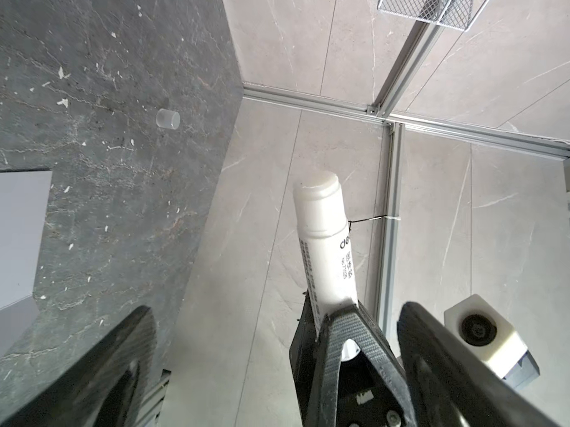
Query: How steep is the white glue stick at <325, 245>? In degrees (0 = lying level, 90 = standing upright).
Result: 19°
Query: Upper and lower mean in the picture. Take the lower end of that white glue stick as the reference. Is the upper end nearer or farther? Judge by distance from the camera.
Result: nearer
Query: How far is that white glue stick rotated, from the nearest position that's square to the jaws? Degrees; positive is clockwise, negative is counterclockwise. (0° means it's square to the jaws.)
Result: -11
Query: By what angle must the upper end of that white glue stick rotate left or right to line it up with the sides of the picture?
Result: turn it right by 8°
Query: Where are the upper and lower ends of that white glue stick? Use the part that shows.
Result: <315, 172> and <337, 330>
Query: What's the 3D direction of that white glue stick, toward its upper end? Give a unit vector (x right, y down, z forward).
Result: [-0.17, -0.89, -0.43]
